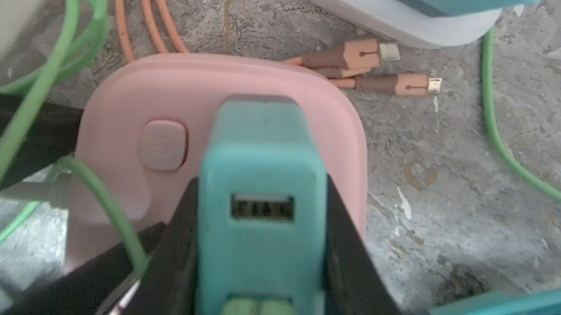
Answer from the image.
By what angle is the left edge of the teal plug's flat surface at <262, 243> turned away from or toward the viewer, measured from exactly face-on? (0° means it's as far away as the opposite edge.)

0 degrees

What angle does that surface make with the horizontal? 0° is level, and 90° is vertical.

6 degrees

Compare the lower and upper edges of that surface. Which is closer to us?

Upper

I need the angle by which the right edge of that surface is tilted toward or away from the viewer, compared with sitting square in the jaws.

Toward by 3 degrees

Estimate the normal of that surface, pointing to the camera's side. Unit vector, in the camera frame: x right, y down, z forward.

[0.05, 0.34, -0.94]

